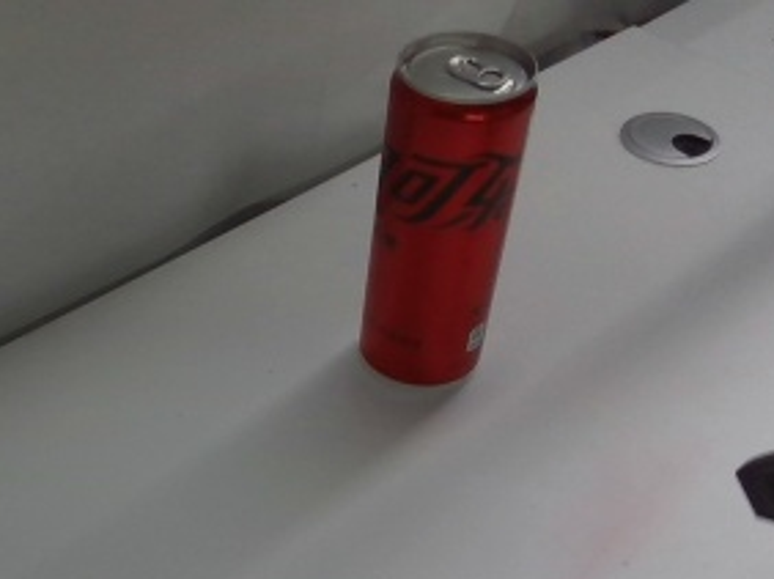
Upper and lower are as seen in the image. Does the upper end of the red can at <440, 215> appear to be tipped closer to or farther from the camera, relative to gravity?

Farther

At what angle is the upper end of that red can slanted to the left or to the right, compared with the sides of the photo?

10° right

